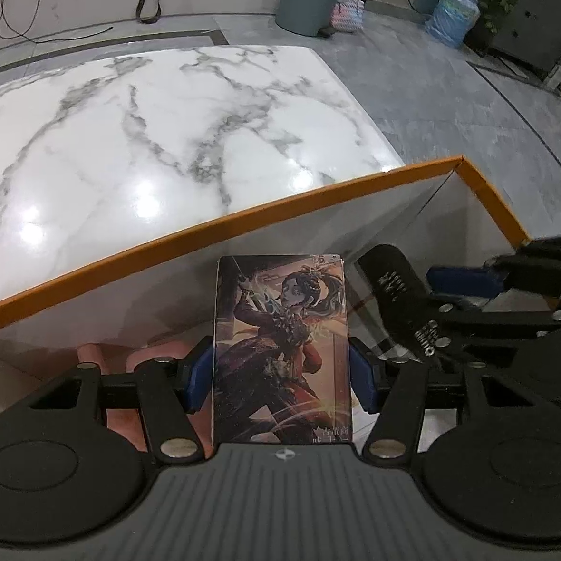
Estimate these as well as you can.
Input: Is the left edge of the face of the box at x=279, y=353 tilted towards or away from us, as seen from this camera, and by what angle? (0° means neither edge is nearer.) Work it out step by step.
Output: Normal (right, down, forward): (0.00, -0.39, -0.92)
Result: 0°
